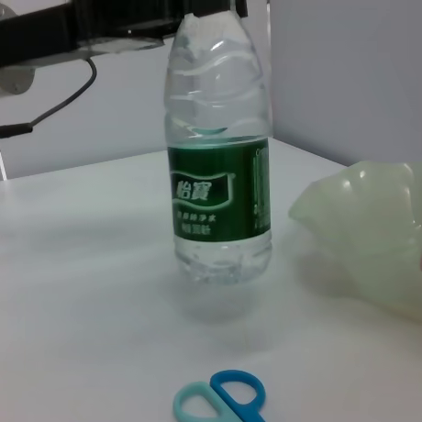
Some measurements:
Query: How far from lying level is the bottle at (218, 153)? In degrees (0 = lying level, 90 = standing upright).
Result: 81 degrees
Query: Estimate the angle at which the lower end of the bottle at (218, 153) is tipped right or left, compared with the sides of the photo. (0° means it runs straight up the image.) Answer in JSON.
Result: {"direction": "right", "degrees": 1}
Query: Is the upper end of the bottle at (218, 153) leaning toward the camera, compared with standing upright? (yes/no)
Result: no
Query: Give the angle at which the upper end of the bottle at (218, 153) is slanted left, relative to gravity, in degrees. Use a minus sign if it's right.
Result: -2
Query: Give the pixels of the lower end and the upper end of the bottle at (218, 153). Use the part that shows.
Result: (220, 284) and (215, 12)
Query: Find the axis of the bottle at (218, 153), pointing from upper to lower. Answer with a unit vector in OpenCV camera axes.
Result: (0.02, 0.97, 0.22)
